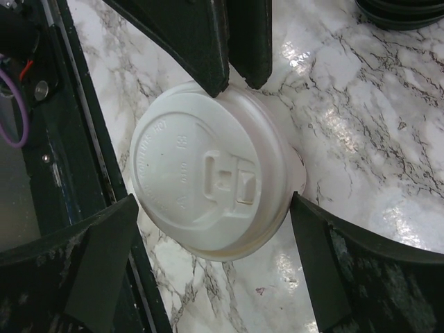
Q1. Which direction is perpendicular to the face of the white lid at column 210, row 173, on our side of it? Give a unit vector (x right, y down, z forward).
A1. (-0.40, 0.15, -0.90)

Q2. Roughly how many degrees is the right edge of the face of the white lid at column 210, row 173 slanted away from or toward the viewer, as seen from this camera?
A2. 27° toward.

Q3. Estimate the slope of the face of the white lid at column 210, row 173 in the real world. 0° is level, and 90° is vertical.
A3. 14°.

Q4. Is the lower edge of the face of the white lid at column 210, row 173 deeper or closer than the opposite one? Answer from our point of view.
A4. Deeper.

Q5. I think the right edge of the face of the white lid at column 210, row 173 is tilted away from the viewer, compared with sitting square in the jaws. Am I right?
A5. No.

